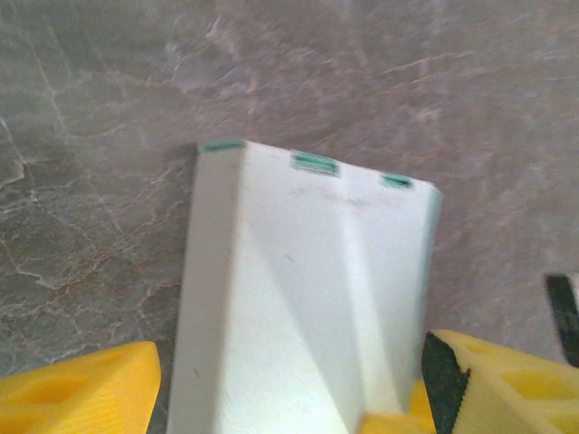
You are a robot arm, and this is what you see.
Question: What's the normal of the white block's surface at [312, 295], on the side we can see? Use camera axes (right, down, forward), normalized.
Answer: (0.56, 0.12, -0.82)

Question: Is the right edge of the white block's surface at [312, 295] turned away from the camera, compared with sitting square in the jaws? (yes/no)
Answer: Yes.

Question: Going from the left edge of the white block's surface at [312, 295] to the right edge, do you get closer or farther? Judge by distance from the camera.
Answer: Farther.

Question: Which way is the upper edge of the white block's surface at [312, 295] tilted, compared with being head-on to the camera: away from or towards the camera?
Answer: Towards.

